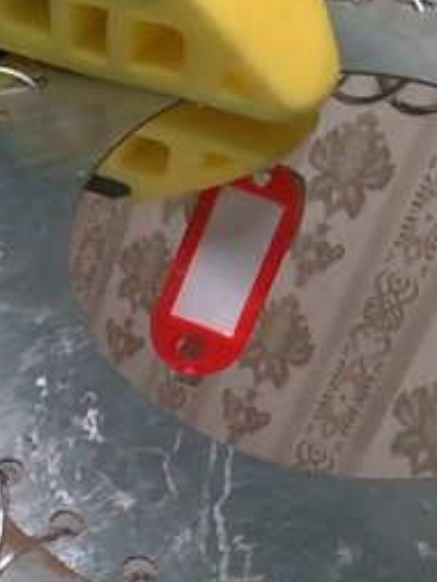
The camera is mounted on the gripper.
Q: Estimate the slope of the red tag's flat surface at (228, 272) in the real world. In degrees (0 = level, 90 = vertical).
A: 77 deg
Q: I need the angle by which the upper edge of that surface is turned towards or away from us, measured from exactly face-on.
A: 5 deg away from us
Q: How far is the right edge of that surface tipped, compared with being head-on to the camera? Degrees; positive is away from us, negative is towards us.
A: -5
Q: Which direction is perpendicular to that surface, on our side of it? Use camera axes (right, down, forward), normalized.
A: [-0.09, -0.08, -0.99]
